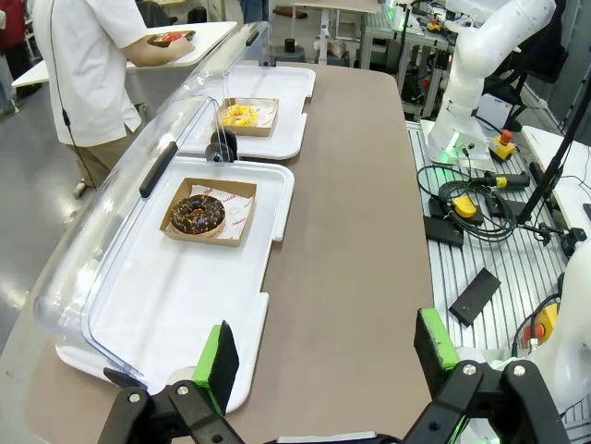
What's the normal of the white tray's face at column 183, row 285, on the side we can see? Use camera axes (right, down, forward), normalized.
(0.01, -0.65, -0.76)
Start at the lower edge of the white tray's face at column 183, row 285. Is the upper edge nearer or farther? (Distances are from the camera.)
farther
